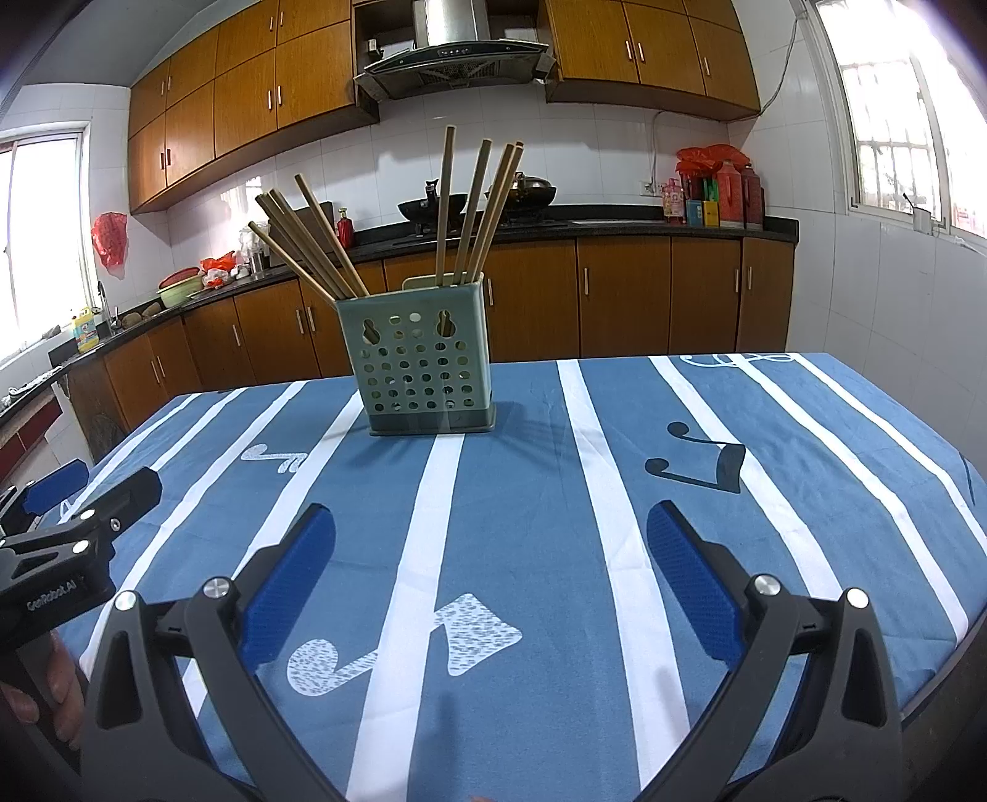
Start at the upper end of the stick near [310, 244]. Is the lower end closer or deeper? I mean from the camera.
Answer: Deeper
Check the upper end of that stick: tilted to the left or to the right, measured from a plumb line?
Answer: Left
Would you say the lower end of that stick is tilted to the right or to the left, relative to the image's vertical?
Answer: Right
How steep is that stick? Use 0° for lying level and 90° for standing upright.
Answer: 63°
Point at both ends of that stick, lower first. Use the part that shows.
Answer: [351, 300] and [272, 189]
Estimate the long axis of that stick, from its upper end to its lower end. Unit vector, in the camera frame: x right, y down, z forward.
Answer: (0.37, 0.61, 0.70)
